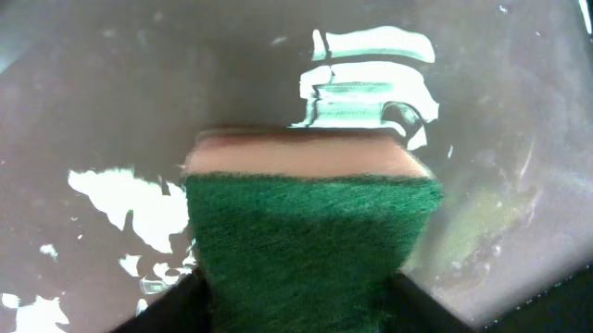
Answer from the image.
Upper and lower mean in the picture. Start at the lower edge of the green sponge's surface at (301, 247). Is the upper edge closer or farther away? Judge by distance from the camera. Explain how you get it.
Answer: Normal (right, down, forward): (0.06, 0.39, -0.92)
Result: closer
